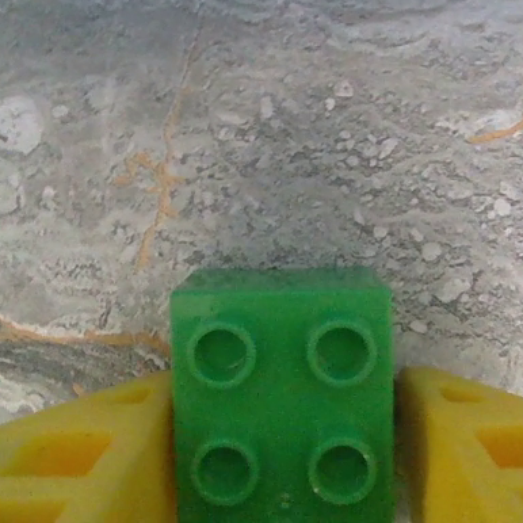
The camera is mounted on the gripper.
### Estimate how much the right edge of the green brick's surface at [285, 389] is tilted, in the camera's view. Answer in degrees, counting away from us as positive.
-1

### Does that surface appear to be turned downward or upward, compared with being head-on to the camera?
Downward

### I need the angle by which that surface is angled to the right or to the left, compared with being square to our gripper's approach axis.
0°

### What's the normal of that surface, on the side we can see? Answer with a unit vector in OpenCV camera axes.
x=-0.05, y=0.17, z=-0.98

